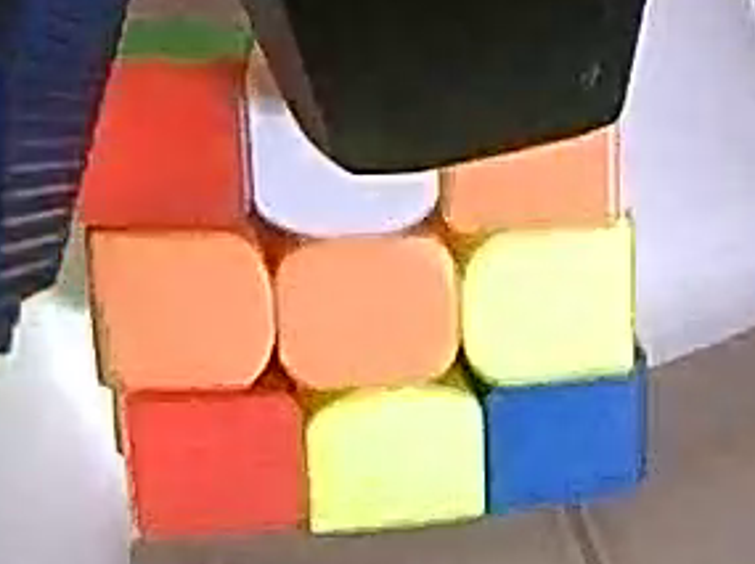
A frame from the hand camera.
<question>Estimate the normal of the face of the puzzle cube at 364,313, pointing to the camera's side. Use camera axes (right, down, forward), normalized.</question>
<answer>[0.09, 0.39, -0.92]</answer>
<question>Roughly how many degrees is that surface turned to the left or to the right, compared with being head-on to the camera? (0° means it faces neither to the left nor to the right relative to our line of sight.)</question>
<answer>5° to the right</answer>
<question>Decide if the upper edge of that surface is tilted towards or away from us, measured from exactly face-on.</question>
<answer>towards us</answer>
